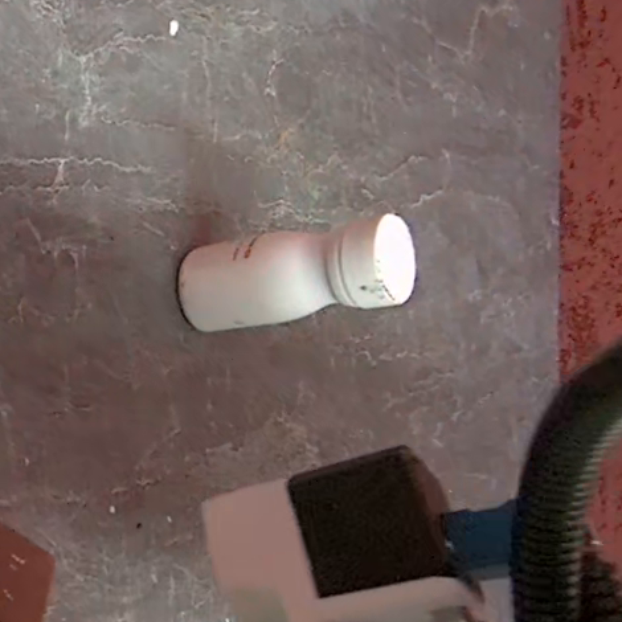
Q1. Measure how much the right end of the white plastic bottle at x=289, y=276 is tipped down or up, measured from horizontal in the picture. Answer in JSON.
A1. {"direction": "up", "degrees": 11}

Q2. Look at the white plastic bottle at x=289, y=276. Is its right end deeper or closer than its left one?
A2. closer

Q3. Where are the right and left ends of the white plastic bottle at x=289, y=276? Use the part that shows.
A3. x=414, y=252 and x=179, y=298

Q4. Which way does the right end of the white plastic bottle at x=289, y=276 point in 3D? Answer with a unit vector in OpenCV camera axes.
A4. (0.91, -0.14, -0.39)

